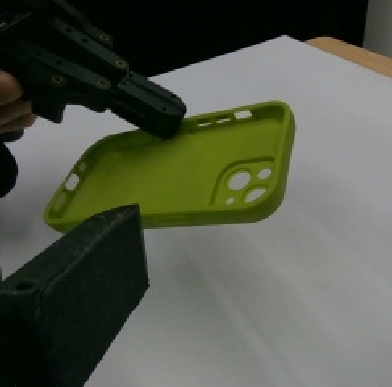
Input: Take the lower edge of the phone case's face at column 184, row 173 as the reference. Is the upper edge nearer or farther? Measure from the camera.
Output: Farther.
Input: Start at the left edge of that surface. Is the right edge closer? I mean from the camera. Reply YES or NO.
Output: YES
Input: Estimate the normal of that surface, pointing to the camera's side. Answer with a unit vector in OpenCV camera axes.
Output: (-0.49, -0.59, -0.64)
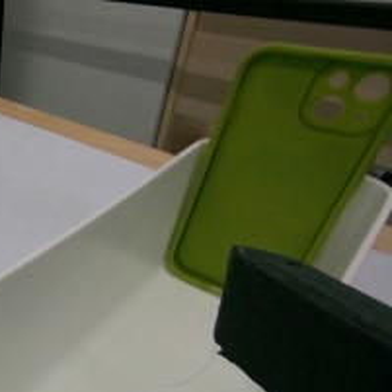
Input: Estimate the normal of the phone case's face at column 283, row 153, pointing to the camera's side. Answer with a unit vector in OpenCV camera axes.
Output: (-0.22, 0.24, -0.94)
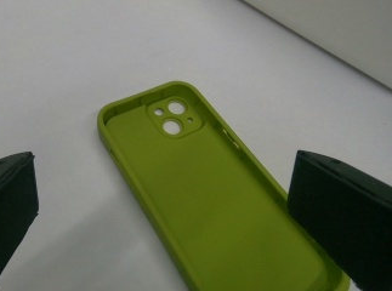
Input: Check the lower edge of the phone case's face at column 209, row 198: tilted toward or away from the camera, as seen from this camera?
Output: Toward the camera.
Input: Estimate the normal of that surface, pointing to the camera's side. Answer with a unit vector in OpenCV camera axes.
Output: (0.30, -0.52, -0.80)
